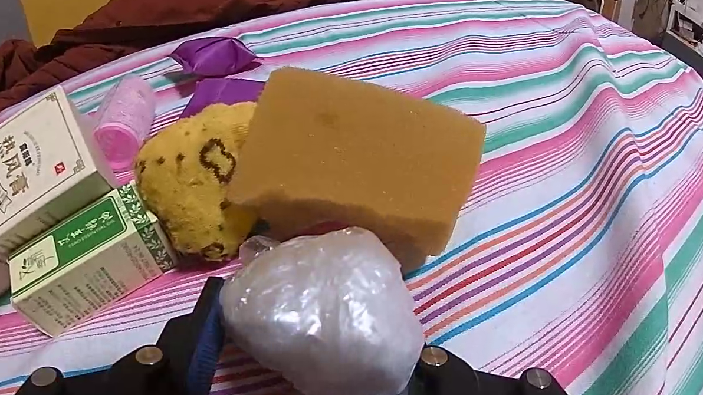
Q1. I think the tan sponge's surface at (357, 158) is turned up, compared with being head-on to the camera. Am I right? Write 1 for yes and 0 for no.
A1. 1

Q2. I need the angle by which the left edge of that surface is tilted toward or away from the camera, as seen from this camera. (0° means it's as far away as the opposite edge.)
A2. 3 degrees away.

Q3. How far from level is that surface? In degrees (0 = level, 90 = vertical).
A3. 21 degrees.

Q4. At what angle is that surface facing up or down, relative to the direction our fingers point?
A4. 40 degrees up.

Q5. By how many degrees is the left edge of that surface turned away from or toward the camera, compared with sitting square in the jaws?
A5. 12 degrees away.

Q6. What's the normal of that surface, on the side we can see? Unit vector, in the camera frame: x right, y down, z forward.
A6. (-0.05, -0.40, -0.92)

